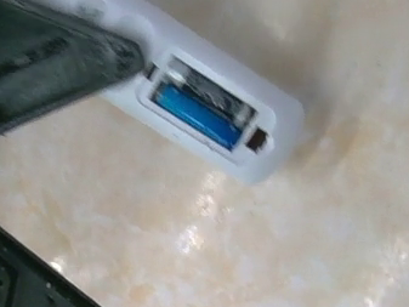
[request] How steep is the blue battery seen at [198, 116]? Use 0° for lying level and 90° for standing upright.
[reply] 29 degrees
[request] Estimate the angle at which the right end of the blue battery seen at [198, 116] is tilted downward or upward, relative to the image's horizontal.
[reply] 33 degrees downward
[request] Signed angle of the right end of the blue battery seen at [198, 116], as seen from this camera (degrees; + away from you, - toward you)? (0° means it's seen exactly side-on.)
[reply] 2
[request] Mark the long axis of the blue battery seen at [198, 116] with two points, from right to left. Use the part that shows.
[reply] [237, 142] and [158, 89]
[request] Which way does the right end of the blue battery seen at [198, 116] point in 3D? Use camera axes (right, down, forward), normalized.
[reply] x=0.84, y=0.54, z=0.08
